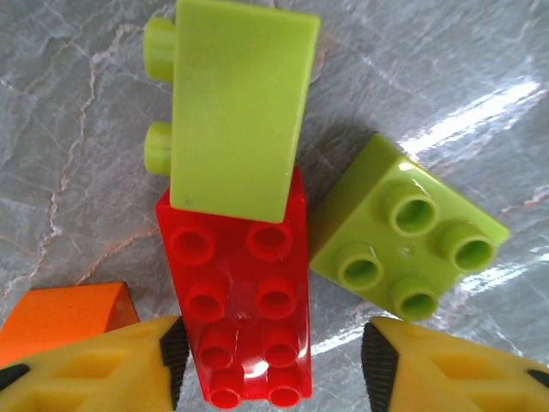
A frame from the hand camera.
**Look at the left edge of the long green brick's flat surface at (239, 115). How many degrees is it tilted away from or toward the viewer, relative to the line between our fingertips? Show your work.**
Normal (right, down, forward): x=0.00, y=0.43, z=-0.90
Line between the fingertips: x=1.00, y=-0.02, z=-0.01
Result: 0°

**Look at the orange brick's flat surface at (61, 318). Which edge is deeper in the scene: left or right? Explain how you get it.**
Normal (right, down, forward): x=-0.10, y=-0.71, z=-0.70
Result: left

